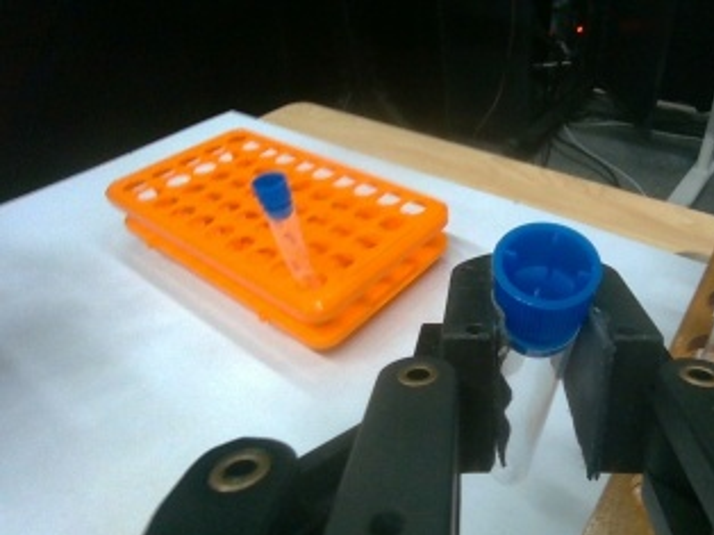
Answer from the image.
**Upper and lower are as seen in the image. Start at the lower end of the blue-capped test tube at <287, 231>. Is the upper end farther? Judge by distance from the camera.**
No.

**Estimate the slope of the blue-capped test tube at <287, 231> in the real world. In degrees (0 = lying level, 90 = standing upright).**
87°.

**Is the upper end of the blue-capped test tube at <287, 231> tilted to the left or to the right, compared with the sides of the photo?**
Left.

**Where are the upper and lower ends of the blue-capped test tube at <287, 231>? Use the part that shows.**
<266, 173> and <307, 288>

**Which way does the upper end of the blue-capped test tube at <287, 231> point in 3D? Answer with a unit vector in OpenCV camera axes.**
(-0.18, -0.73, -0.66)

